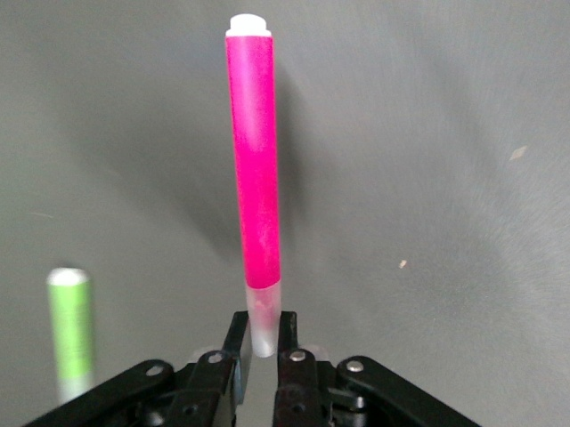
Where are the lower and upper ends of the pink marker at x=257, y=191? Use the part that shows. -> x=268, y=356 and x=245, y=14
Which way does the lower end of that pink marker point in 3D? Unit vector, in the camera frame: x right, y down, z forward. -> x=0.03, y=0.92, z=0.39
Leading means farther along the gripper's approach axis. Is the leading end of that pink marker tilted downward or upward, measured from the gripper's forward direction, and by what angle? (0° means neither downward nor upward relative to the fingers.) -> Down by 72 degrees
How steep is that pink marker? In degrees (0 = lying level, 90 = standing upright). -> 1 degree
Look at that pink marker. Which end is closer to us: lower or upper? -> Upper
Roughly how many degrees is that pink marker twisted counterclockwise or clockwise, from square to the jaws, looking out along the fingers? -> CCW by 1 degree
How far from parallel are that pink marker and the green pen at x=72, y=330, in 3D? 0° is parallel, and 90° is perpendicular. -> 16 degrees
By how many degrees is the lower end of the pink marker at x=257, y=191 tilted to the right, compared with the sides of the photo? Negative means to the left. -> 4
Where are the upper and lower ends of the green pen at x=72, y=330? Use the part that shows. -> x=68, y=266 and x=76, y=399
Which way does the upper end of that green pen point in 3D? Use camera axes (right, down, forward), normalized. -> x=0.24, y=-0.87, z=-0.44
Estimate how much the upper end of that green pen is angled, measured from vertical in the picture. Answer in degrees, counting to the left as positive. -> 3
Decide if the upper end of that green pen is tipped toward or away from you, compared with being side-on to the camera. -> Toward
